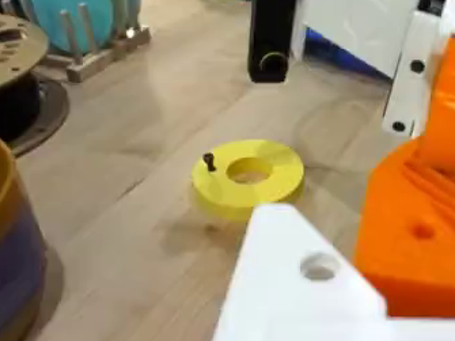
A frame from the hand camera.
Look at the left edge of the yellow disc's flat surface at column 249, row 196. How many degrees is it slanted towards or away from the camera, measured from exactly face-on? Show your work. Normal (right, down, forward): [-0.10, -0.78, -0.62]
Result: 7° away
